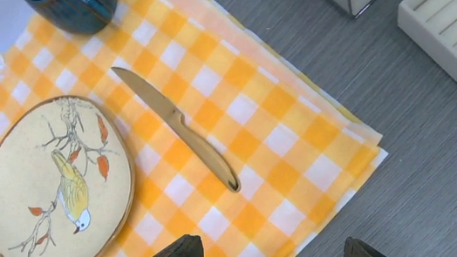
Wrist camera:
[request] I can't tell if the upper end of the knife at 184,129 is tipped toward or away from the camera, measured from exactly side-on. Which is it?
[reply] Away.
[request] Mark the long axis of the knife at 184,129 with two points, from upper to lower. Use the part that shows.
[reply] 117,62 and 241,188
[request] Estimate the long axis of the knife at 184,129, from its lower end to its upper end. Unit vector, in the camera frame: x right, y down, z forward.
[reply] [-0.62, -0.58, 0.52]
